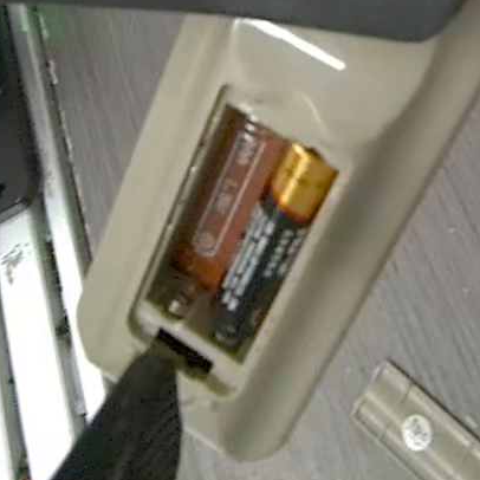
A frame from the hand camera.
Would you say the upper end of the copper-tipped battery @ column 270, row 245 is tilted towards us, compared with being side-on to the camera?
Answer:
yep
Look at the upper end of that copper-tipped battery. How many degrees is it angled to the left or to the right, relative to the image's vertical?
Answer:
right by 24 deg
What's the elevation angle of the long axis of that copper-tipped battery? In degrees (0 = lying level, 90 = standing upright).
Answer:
37 deg
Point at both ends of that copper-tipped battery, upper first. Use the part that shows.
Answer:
column 313, row 151 and column 224, row 347
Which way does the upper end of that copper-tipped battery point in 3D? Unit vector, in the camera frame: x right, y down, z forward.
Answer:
x=0.30, y=-0.66, z=-0.69
